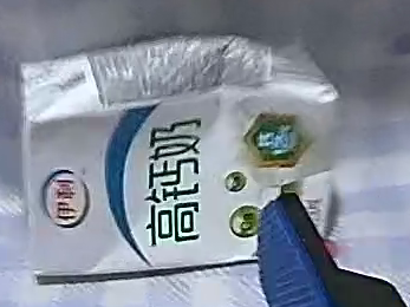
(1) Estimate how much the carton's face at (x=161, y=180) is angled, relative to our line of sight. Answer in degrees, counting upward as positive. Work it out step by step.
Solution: Normal (right, down, forward): [0.29, 0.42, -0.86]
Result: -28
